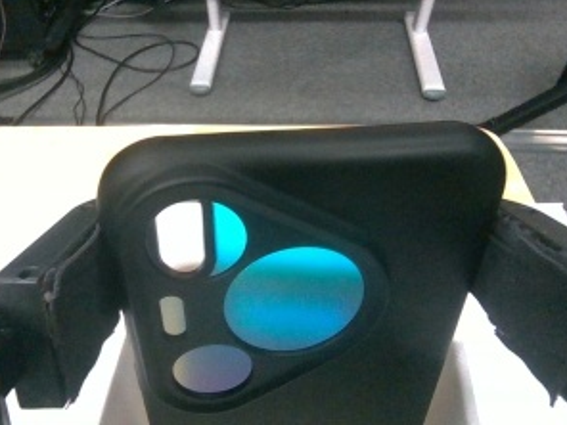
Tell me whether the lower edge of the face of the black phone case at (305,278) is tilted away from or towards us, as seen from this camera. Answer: Away.
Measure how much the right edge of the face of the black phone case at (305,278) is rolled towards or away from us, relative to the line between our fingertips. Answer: 5 degrees away.
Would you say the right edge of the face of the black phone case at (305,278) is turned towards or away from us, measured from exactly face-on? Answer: Away.
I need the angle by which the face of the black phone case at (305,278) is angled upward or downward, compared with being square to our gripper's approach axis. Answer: 5 degrees down.
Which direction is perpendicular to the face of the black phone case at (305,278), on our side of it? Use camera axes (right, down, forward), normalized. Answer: x=0.15, y=0.43, z=-0.89
